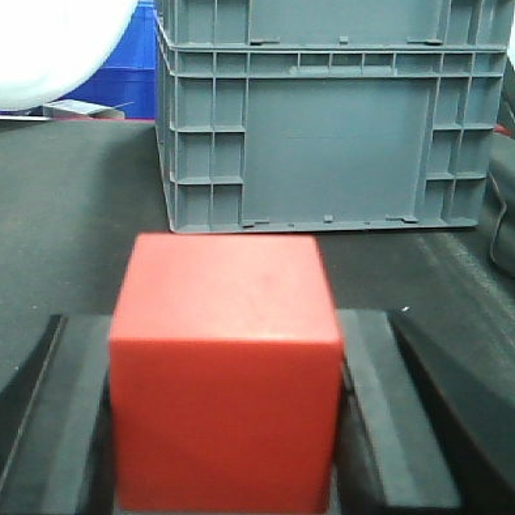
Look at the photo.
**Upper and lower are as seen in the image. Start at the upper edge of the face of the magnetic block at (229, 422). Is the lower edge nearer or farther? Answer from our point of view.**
Farther

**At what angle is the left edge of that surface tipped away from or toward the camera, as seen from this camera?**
Toward the camera by 2°

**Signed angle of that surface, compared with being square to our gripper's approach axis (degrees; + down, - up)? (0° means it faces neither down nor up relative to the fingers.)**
3

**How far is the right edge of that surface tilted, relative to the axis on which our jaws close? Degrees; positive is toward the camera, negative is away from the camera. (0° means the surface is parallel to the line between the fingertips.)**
0

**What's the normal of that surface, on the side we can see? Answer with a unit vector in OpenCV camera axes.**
[0.06, 0.51, -0.86]

